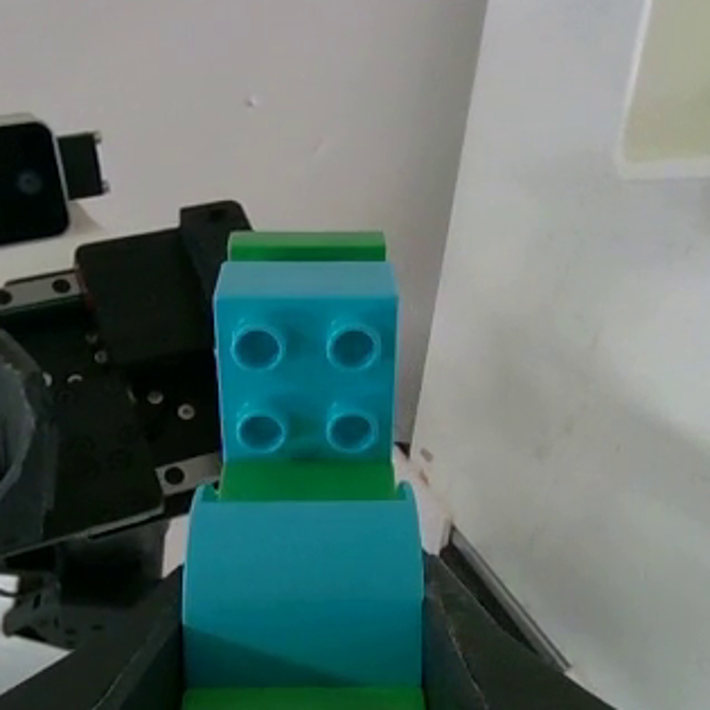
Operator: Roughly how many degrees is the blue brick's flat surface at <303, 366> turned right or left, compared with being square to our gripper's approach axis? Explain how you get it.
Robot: Normal (right, down, forward): [0.02, 0.18, -0.98]
Fingers: [-0.01, -0.69, 0.73]
Result: 1 deg right
